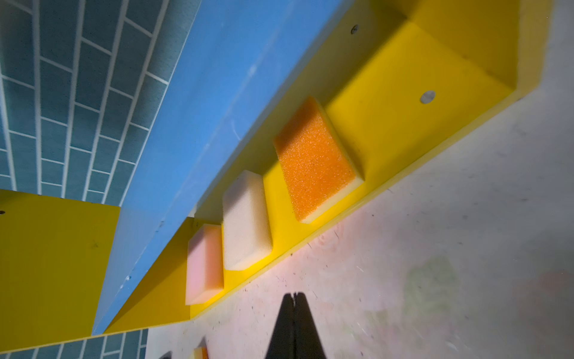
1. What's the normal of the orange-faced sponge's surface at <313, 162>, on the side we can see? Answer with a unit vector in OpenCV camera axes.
x=-0.70, y=-0.21, z=-0.68
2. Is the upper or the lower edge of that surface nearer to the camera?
The lower edge
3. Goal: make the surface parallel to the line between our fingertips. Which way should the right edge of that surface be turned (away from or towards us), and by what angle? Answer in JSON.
{"turn": "away", "degrees": 44}
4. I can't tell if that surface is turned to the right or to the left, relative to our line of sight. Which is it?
Left
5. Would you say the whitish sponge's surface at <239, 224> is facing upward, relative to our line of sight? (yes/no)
Yes
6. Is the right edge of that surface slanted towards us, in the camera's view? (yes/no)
Yes
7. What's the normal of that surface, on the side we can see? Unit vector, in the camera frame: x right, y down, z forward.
x=-0.72, y=-0.22, z=-0.65
